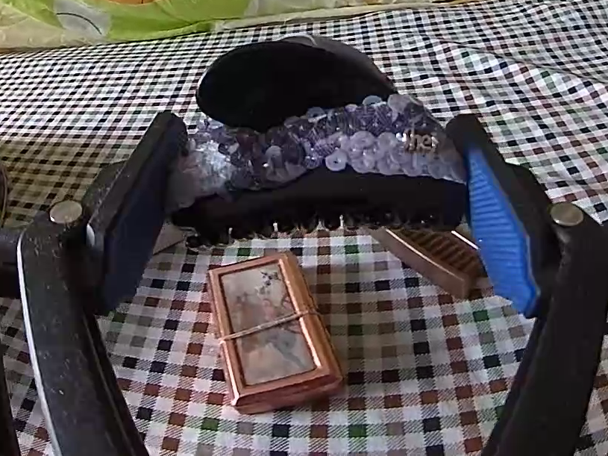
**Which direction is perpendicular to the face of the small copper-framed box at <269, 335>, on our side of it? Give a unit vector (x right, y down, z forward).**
[-0.13, -0.66, -0.74]

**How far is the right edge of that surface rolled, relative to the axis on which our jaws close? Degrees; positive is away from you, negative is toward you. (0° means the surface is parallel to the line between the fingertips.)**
-7

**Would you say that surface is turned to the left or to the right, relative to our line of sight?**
left

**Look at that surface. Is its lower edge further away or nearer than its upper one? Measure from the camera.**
nearer

